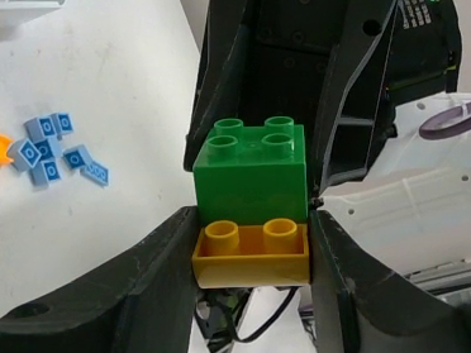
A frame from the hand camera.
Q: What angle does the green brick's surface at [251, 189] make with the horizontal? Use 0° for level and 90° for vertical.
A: 82°
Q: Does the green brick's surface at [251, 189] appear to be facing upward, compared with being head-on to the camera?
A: no
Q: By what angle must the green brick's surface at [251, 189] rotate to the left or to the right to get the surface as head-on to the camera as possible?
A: turn it to the right by 2°
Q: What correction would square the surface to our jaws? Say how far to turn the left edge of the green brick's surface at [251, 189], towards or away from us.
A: turn it away from us by 1°
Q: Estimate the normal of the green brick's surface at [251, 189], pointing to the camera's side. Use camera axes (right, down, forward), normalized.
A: [-0.07, 0.33, -0.94]
